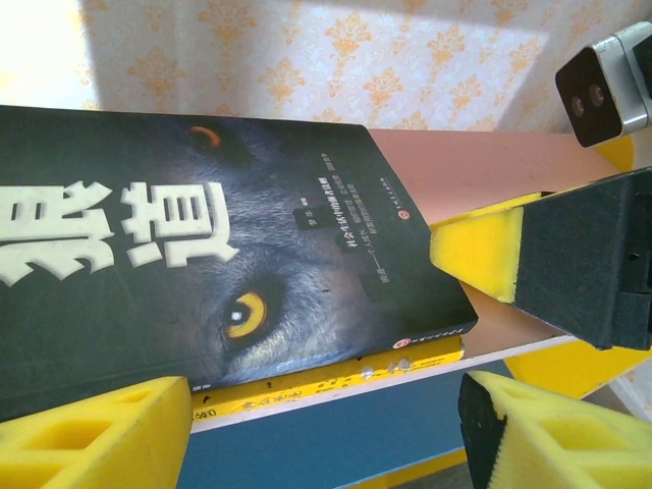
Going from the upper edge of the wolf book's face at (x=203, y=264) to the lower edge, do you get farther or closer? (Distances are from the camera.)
Closer.
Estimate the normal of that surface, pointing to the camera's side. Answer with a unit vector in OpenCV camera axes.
(0.27, -0.62, -0.74)
